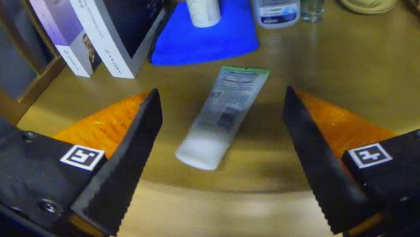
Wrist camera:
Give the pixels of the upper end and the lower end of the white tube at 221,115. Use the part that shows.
247,63 and 193,166

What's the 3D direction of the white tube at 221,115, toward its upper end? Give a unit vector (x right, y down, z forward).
[0.39, -0.84, 0.38]

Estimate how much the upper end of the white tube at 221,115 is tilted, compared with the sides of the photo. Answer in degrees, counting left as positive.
-28

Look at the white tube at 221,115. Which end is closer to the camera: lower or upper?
The lower end

